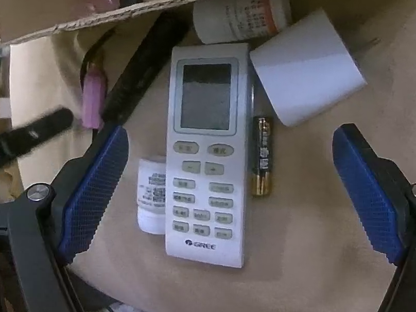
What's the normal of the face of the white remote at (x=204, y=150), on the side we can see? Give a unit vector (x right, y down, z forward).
(-0.36, 0.10, -0.93)
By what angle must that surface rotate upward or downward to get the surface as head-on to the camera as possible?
Turn it 5° upward.
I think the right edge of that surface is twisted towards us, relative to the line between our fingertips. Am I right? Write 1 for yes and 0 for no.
1
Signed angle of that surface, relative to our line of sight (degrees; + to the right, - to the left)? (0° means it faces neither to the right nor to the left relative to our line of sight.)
-22
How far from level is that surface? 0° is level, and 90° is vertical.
13°.
